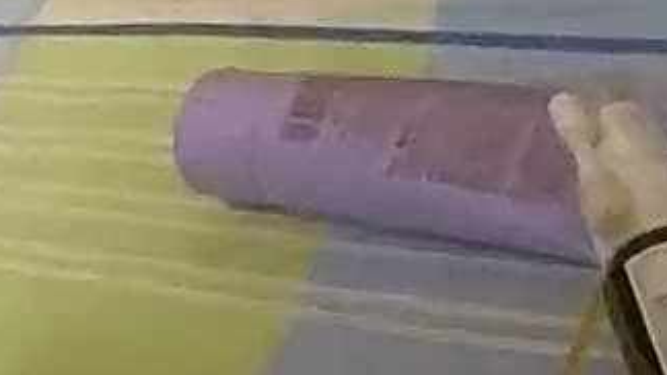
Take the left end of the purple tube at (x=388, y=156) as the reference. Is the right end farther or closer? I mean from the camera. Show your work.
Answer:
Ends: right (x=604, y=187); left (x=174, y=127)
Axis, left to right (right, down, forward): (0.88, 0.13, -0.45)
Result: closer
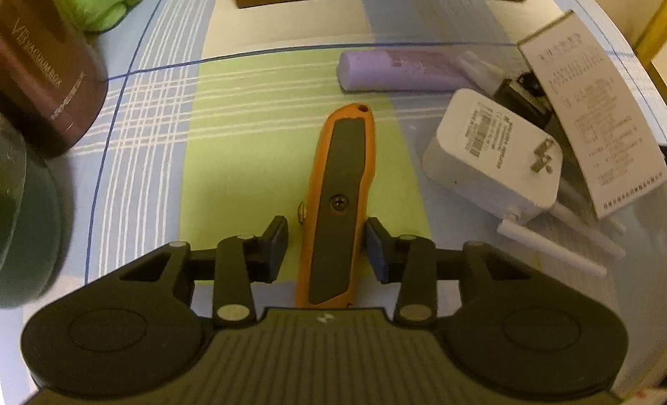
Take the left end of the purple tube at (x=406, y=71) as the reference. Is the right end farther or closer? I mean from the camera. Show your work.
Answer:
Ends: right (x=474, y=76); left (x=337, y=69)
Axis, left to right (right, down, forward): (0.97, -0.10, 0.24)
Result: farther
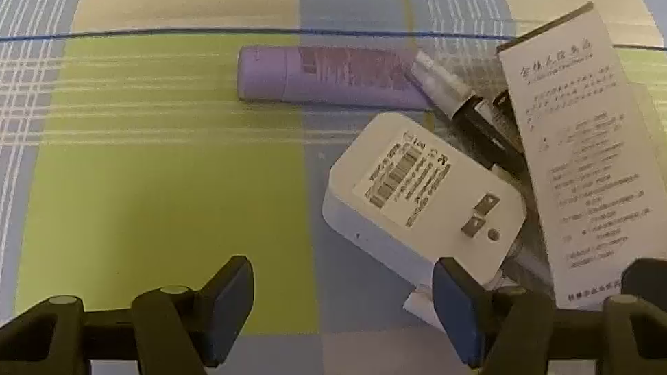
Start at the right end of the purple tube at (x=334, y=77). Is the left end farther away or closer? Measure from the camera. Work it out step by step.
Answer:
Ends: left (x=237, y=74); right (x=431, y=82)
Axis, right to left (right, down, forward): (-0.94, 0.03, -0.34)
Result: closer
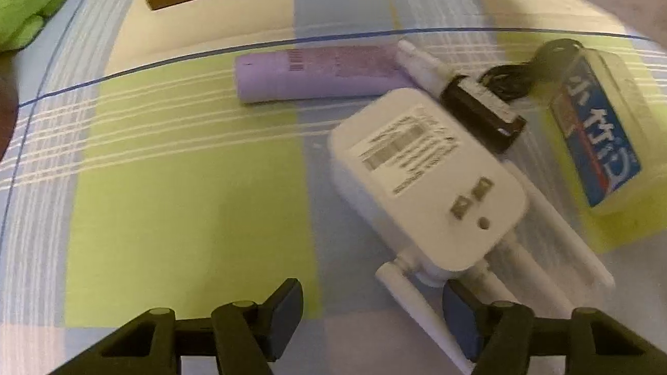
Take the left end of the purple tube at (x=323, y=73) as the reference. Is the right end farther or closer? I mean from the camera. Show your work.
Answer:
Ends: right (x=412, y=70); left (x=235, y=80)
Axis, left to right (right, down, forward): (0.97, -0.13, 0.21)
Result: farther
